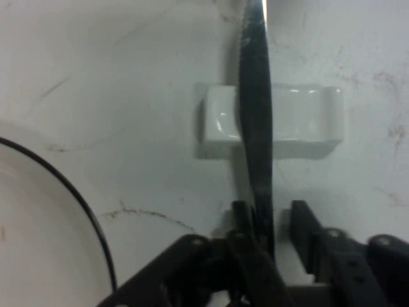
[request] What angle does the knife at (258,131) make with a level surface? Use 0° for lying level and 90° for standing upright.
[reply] 7°
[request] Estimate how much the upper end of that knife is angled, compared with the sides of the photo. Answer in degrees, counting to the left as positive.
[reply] 3
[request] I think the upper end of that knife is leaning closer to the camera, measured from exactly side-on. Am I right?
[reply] no
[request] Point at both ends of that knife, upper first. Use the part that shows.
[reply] (250,0) and (266,258)
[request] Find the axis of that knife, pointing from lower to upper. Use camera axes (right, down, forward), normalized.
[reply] x=-0.05, y=-0.99, z=0.10
